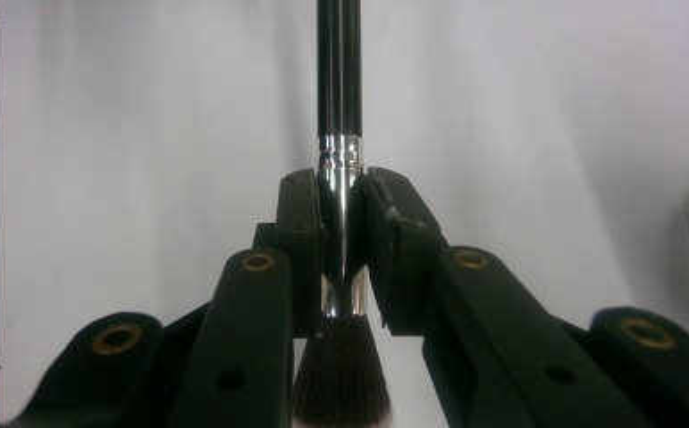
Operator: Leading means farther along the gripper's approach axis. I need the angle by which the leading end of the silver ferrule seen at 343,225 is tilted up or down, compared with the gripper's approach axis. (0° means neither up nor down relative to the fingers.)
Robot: Up by 75°.
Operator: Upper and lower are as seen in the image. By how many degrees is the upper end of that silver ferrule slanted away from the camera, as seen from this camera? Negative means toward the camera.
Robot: -5
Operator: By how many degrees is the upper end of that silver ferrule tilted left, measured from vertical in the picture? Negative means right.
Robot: 3
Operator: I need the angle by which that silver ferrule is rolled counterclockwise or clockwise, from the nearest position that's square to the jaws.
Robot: Counterclockwise by 4°.
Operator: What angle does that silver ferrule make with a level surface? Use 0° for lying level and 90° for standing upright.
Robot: 18°.
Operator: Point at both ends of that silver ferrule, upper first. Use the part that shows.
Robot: 339,135 and 348,316
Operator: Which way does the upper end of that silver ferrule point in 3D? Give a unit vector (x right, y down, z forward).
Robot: x=-0.05, y=-1.00, z=-0.06
